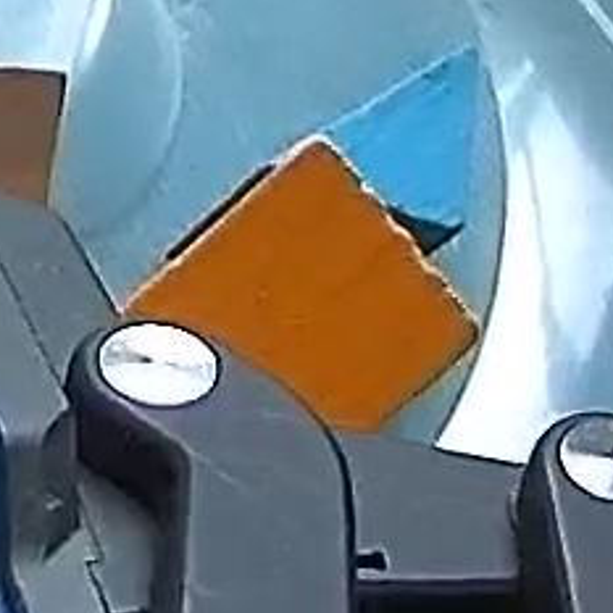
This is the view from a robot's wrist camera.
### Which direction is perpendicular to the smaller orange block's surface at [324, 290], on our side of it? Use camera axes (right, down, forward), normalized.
(0.01, 0.11, -0.99)

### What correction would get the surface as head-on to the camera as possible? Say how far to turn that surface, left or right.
turn it 1° left

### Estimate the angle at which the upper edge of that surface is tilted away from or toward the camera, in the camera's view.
6° toward the camera

